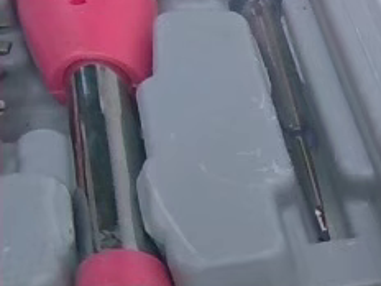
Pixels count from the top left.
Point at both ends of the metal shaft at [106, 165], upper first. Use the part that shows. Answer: [101, 64] and [111, 258]
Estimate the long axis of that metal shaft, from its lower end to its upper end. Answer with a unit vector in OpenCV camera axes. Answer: x=-0.04, y=-0.62, z=0.79
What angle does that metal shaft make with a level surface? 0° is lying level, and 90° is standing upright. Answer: 2°
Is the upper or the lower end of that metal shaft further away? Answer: upper
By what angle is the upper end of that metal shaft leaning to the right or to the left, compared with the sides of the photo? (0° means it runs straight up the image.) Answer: 3° left
